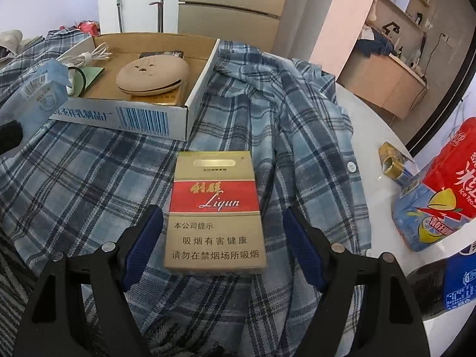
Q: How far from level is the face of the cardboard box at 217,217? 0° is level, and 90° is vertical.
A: 10 degrees
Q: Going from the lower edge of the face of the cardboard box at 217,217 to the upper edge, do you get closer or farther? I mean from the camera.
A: Farther
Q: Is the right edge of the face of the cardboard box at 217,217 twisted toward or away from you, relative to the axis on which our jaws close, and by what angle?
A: 0 degrees
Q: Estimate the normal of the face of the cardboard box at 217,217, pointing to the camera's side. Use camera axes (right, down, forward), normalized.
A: x=0.08, y=-0.60, z=-0.80
